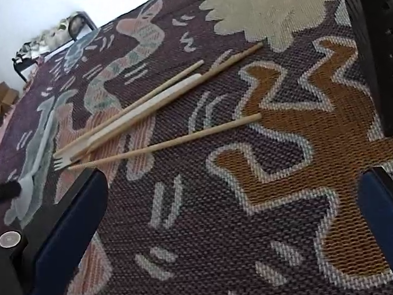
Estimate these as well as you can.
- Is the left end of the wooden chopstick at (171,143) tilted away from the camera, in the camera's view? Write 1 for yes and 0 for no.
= 1
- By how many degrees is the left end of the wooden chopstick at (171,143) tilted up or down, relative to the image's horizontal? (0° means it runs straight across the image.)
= 16° down
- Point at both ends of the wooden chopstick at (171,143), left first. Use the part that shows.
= (81,167) and (262,116)
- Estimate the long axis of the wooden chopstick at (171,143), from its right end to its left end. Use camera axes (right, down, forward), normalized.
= (-0.88, 0.25, 0.40)
